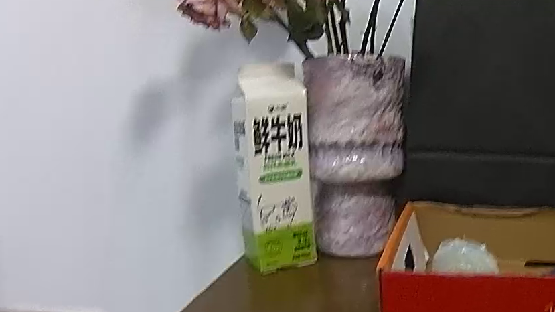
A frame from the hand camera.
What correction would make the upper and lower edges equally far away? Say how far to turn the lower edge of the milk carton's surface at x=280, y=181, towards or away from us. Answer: turn it towards us by 7 deg
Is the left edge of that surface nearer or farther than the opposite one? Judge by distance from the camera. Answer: nearer
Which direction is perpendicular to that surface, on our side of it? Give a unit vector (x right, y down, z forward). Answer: [0.30, 0.07, -0.95]
